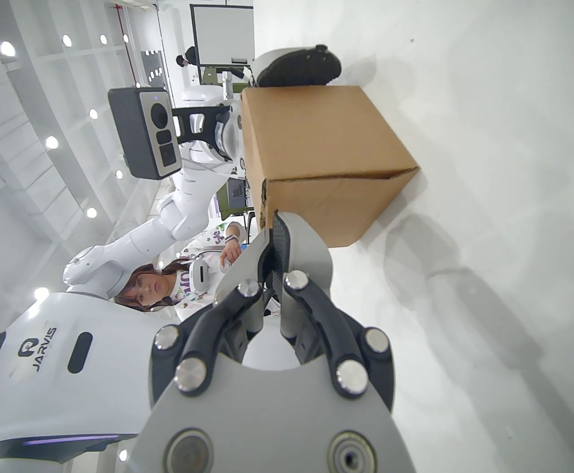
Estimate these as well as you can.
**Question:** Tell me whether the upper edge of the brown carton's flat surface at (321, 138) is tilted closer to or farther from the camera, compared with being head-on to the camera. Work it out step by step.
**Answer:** Normal (right, down, forward): (0.04, -0.46, -0.89)
Result: farther

